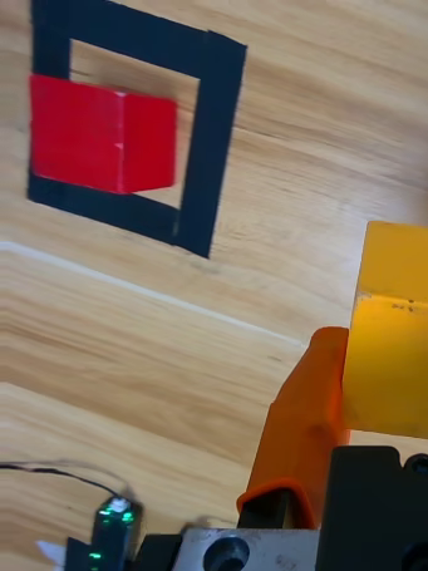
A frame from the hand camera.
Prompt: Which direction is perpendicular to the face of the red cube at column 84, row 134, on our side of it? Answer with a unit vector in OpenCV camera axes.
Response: [-0.42, 0.33, -0.85]

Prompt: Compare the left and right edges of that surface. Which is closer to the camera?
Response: The right edge.

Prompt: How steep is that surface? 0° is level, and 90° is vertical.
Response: 3 degrees.

